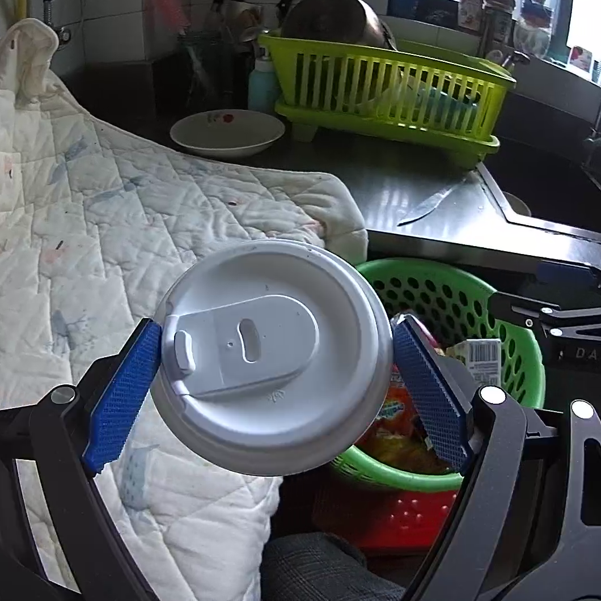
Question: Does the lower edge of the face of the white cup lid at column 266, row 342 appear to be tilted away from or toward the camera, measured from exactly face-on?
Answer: Toward.

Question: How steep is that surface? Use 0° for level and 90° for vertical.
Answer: 19°.

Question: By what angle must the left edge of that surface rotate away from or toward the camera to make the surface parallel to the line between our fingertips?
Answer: Turn it 3° toward the camera.

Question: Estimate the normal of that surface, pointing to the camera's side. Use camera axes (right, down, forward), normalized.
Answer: [0.01, -0.39, -0.92]

